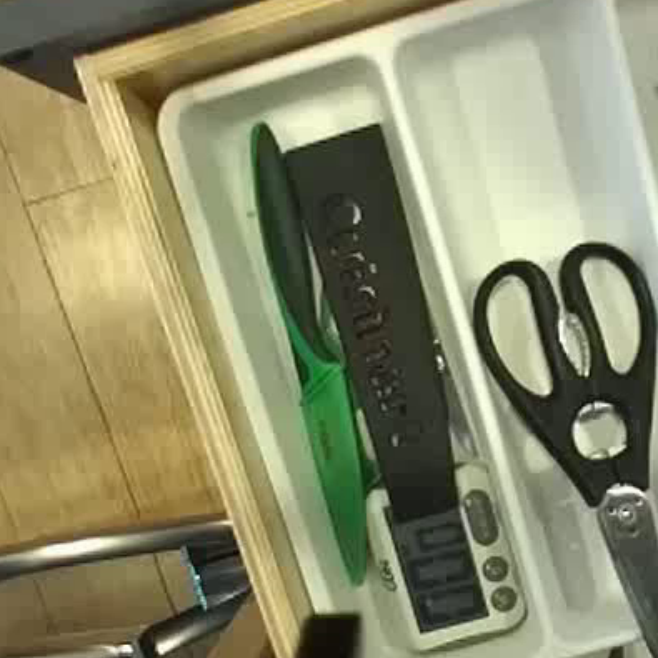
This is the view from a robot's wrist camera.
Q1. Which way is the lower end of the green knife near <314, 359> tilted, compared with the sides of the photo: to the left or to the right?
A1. right

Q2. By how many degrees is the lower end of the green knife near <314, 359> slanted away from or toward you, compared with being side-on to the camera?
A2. 3° away

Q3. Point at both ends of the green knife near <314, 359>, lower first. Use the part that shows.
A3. <366, 581> and <258, 124>

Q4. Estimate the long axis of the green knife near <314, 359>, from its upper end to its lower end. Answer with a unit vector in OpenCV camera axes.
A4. [0.22, 0.98, 0.02]

